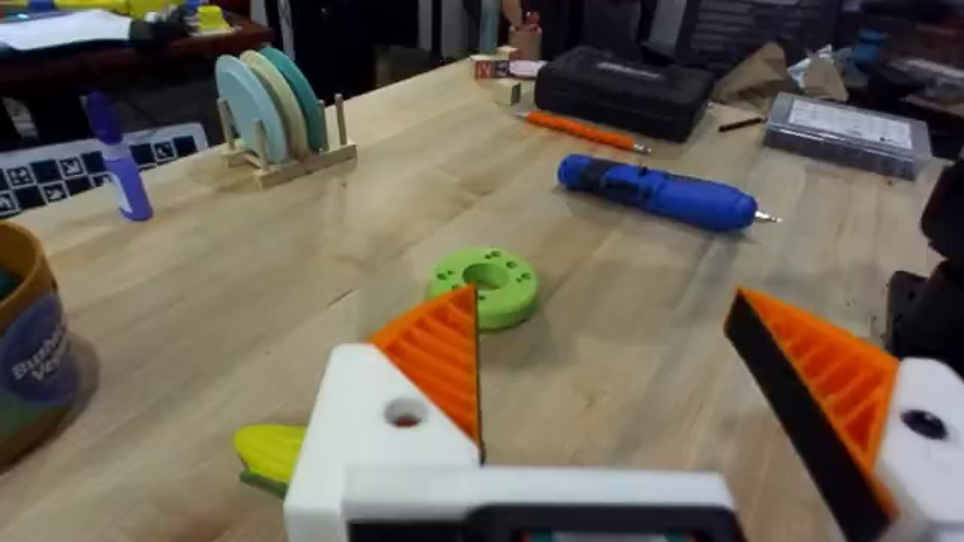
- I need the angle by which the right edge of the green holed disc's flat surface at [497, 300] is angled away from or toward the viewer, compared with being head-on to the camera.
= 7 degrees away
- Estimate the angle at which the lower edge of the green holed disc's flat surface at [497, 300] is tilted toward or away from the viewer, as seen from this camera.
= 50 degrees toward
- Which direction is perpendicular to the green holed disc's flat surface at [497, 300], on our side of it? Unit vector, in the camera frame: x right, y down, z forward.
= (0.07, -0.80, -0.60)
